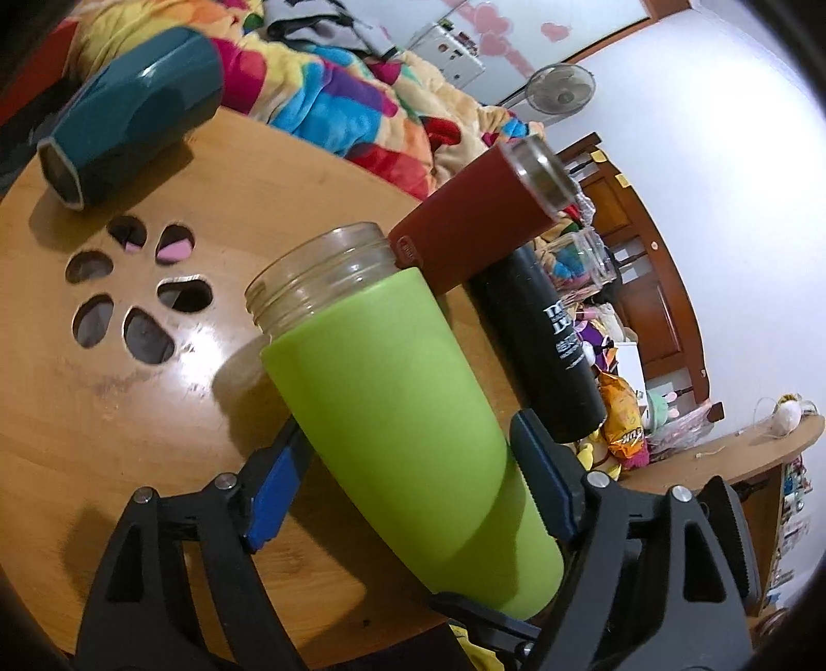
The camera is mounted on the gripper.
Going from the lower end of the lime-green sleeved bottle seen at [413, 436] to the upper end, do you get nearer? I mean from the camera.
Yes
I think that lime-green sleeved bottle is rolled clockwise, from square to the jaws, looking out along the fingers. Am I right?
No
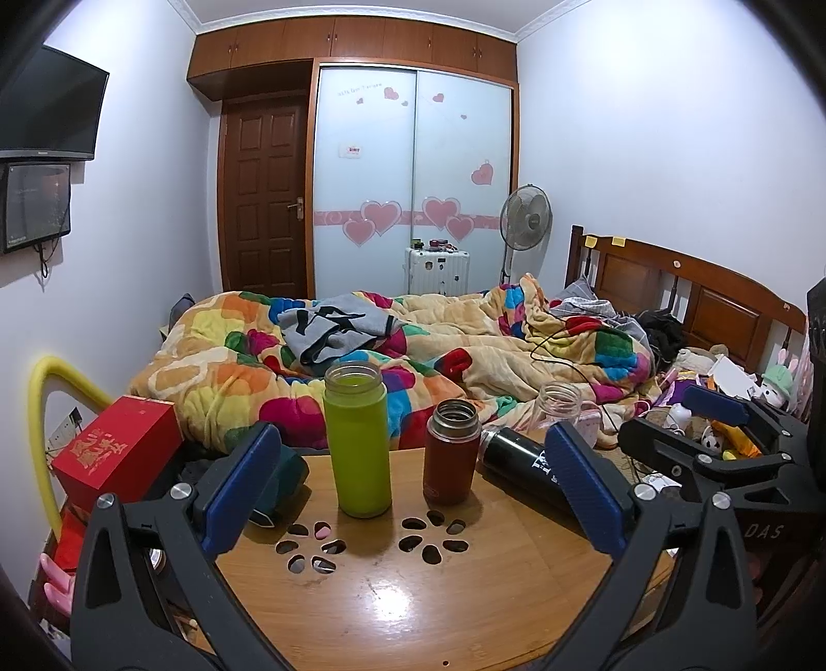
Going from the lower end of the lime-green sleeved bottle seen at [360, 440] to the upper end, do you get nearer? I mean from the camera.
Yes
